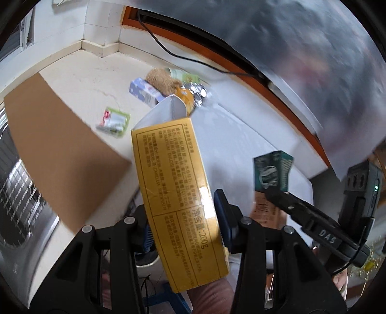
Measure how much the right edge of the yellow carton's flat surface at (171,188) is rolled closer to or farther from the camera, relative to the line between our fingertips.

farther by 6 deg

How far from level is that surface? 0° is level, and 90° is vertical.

26 deg

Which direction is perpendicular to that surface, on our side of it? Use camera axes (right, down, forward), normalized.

(0.14, -0.20, -0.97)

